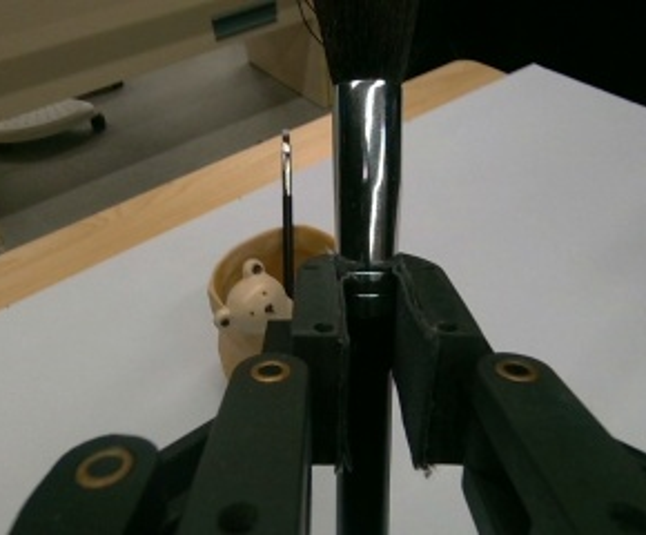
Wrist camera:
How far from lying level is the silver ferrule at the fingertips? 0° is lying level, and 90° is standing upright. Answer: 50°
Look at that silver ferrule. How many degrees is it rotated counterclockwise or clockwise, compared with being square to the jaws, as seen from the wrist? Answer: 1° clockwise
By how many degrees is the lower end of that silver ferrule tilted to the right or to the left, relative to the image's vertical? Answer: 2° to the left
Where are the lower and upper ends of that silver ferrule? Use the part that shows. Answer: <364, 266> and <369, 81>
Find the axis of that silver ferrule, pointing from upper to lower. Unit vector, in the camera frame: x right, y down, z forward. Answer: [-0.02, 0.99, 0.11]
